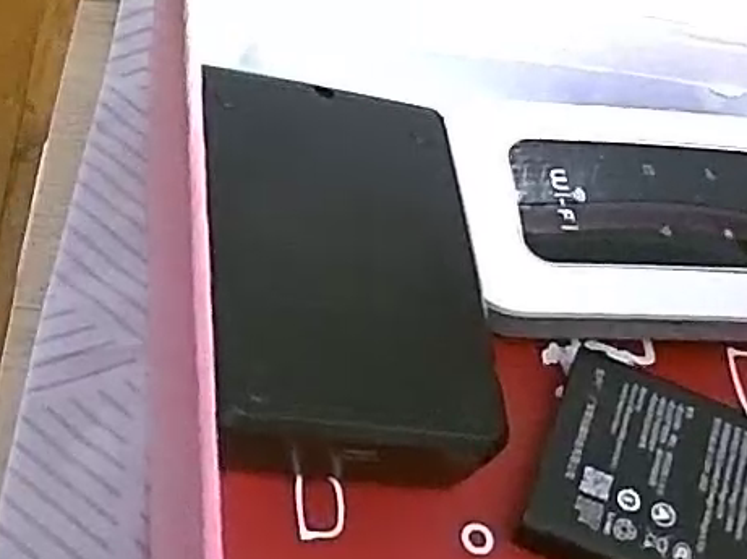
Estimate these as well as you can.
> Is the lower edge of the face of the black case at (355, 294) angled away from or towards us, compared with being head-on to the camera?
towards
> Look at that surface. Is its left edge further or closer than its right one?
closer
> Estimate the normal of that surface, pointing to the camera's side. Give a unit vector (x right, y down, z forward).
(0.37, -0.55, -0.75)
